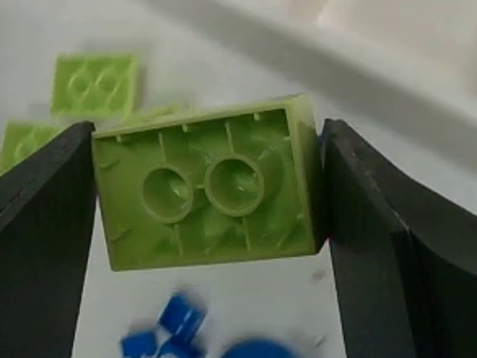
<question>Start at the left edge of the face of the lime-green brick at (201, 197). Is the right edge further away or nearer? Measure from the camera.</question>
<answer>Nearer.</answer>
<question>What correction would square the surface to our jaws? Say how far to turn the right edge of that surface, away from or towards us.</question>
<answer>Turn it away from us by 19 deg.</answer>
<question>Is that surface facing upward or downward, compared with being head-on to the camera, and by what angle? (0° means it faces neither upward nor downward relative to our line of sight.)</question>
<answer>Down by 12 deg.</answer>
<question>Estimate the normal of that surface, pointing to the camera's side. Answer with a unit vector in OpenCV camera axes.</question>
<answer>x=-0.33, y=0.16, z=-0.93</answer>
